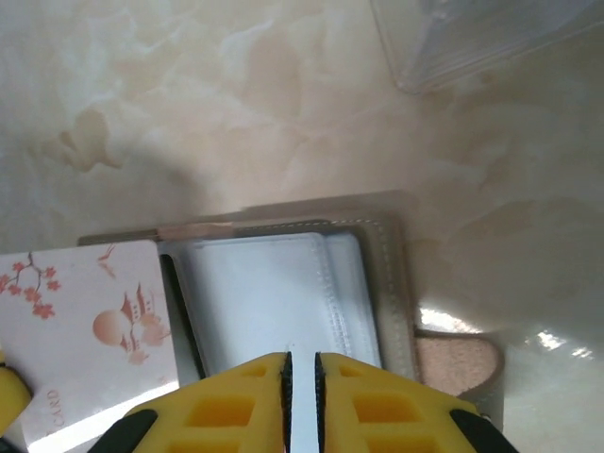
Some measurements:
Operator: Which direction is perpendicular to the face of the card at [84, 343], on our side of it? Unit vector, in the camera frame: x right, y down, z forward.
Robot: x=0.12, y=0.15, z=-0.98
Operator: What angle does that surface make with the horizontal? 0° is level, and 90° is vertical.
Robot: 38 degrees
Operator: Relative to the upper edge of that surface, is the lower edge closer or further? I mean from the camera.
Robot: further
